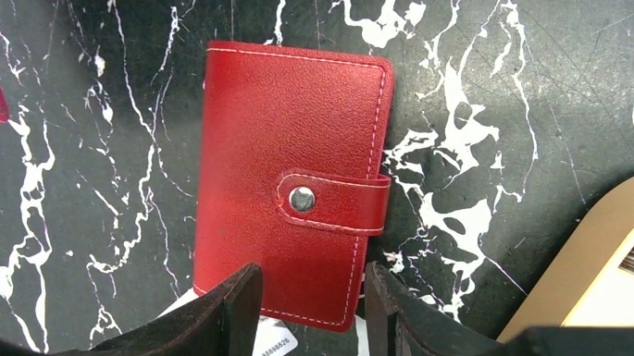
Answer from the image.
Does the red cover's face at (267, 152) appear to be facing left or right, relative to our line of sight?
left

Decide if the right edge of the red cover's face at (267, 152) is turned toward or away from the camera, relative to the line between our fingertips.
toward

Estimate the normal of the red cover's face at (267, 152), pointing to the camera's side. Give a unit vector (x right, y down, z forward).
[-0.27, 0.11, -0.96]

